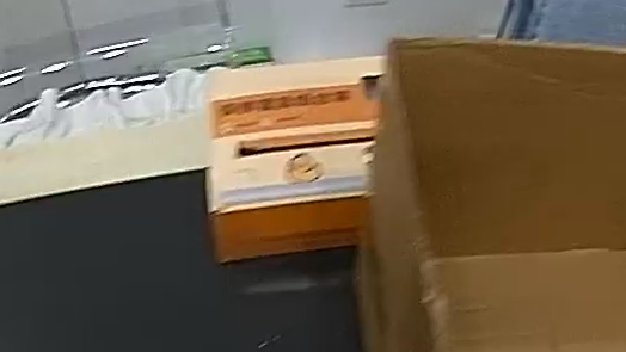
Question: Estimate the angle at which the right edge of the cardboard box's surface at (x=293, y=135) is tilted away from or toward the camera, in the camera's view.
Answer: Toward by 2°.

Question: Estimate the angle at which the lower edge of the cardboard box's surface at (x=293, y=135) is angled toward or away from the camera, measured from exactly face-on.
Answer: Toward by 41°.

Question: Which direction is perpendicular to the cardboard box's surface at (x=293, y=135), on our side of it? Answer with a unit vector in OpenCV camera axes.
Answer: (-0.01, -0.61, -0.79)

